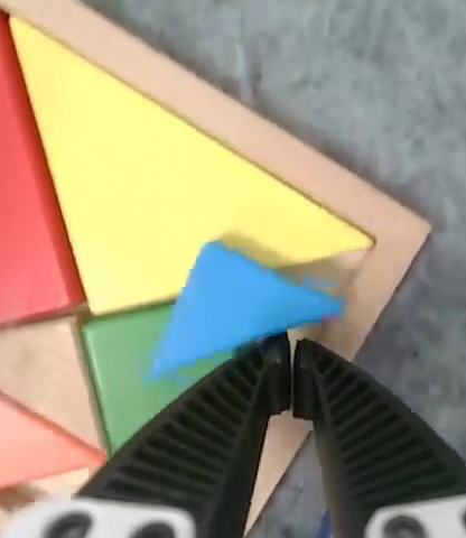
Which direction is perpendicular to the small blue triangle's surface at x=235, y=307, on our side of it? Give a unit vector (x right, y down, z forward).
x=-0.10, y=0.05, z=-0.99

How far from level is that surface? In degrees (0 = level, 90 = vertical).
3°.

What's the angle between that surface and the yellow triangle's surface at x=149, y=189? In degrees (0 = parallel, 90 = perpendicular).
2°.

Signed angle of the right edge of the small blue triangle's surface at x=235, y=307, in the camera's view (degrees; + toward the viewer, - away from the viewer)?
5

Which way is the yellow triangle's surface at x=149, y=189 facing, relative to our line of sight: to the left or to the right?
Left.

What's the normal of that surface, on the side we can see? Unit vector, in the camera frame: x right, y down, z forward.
x=-0.11, y=0.08, z=-0.99

